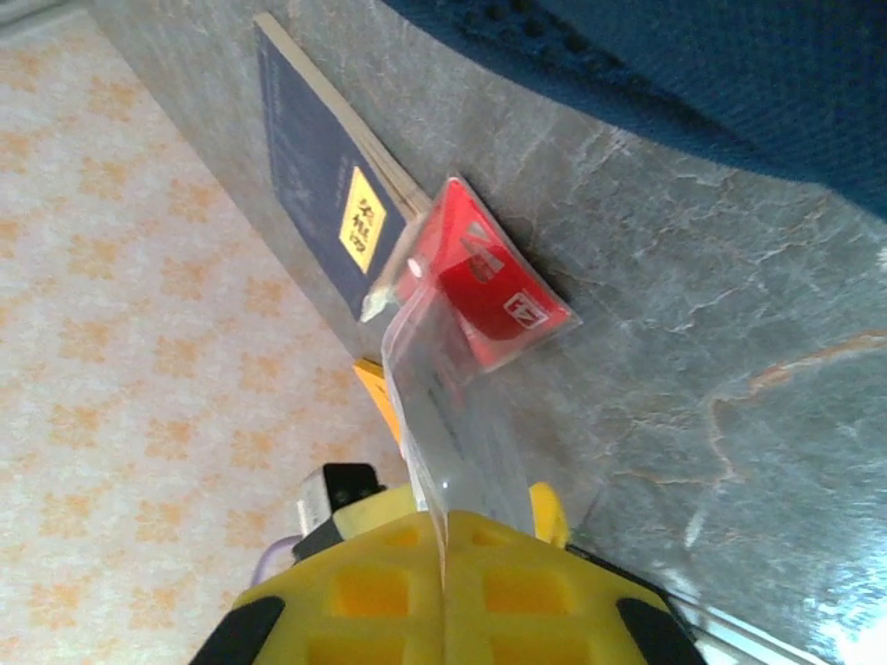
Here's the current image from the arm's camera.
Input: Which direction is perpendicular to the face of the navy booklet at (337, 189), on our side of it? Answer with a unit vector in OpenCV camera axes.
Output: (-0.76, 0.54, -0.36)
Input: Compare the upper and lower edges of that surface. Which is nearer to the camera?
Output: the upper edge
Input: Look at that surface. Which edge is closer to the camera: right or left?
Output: the right edge
